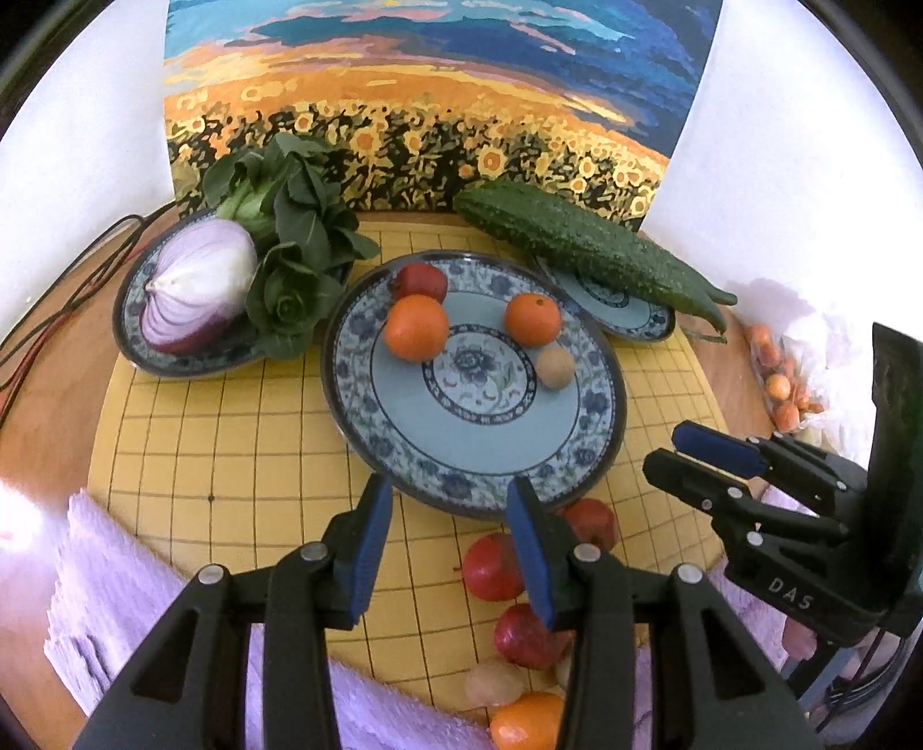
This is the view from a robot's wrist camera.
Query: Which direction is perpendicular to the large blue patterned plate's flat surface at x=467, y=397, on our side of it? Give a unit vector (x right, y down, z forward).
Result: (0.24, -0.54, -0.81)
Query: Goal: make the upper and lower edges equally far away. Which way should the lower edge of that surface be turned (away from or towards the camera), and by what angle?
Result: turn it 30 deg away from the camera
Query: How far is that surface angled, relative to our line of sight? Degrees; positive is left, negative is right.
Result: -17
